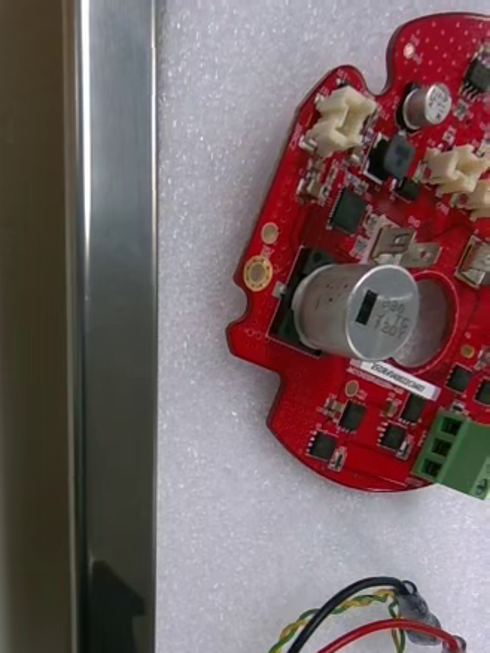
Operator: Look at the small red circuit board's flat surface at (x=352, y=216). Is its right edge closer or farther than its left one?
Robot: Farther.
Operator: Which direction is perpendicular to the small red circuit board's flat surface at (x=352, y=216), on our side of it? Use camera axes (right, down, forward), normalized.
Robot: [0.48, 0.01, -0.88]
